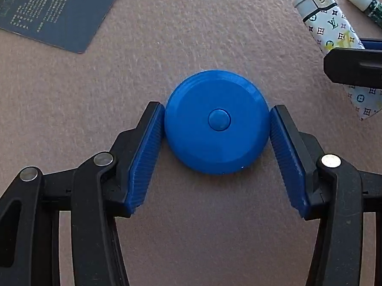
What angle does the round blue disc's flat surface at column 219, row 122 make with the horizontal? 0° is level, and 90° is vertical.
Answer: 8°
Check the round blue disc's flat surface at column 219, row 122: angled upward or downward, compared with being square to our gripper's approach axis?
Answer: Up
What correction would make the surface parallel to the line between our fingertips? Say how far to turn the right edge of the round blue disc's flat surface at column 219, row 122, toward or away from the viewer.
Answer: Turn it toward the viewer by 6°
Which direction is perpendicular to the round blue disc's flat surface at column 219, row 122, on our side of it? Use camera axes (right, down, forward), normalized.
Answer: x=0.03, y=0.02, z=-1.00
